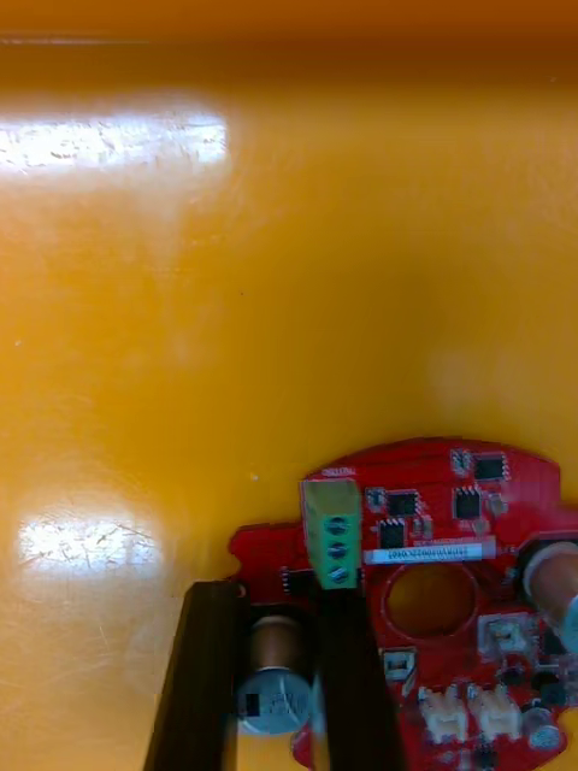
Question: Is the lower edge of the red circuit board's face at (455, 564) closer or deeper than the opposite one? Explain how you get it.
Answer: Normal (right, down, forward): (0.04, 0.21, -0.98)
Result: Deeper

